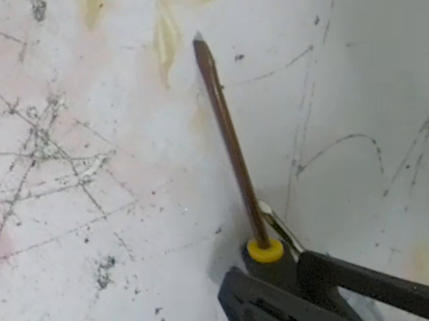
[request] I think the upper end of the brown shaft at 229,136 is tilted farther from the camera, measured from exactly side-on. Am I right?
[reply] no
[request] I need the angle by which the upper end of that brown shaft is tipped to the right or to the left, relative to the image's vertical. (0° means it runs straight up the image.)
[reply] left by 18°
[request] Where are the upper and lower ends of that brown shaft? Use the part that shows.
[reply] 197,36 and 263,243
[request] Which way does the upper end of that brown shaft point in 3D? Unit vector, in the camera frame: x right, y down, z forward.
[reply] (-0.21, -0.76, -0.62)
